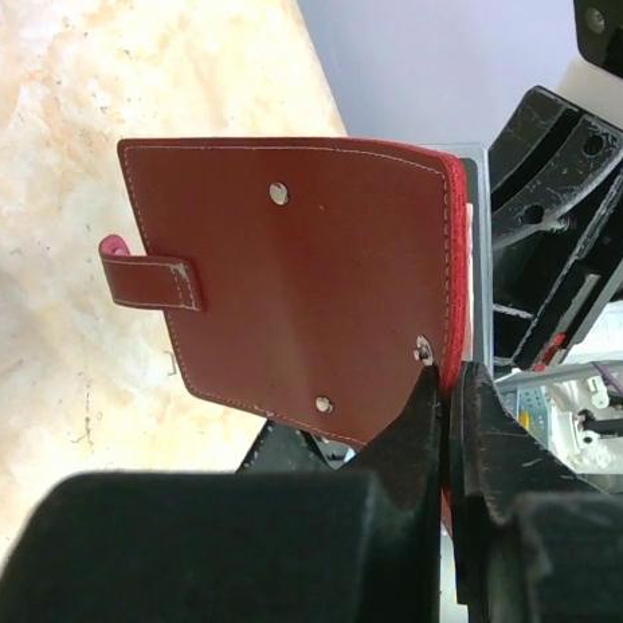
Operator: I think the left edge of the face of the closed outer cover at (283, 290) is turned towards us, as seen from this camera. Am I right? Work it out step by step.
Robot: Normal (right, down, forward): [-0.59, 0.40, -0.71]
Result: Nope
